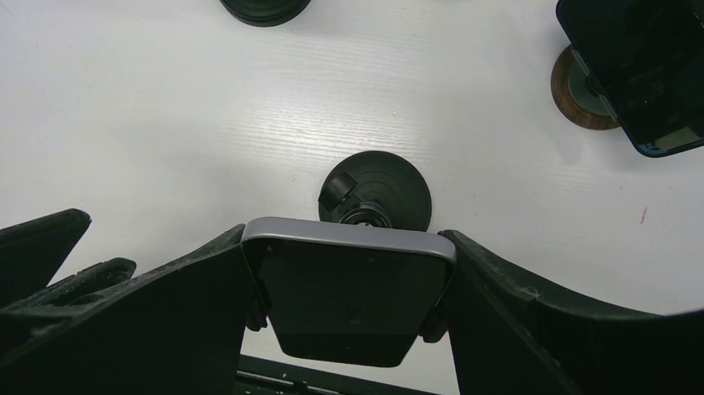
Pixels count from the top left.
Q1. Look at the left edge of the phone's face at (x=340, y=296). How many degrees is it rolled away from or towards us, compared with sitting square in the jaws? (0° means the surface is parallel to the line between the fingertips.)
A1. 4° away

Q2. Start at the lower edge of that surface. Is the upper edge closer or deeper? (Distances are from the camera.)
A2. closer

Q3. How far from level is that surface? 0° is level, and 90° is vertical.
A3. 43°

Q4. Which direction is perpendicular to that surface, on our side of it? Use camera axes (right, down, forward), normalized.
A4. (-0.07, 0.71, -0.70)

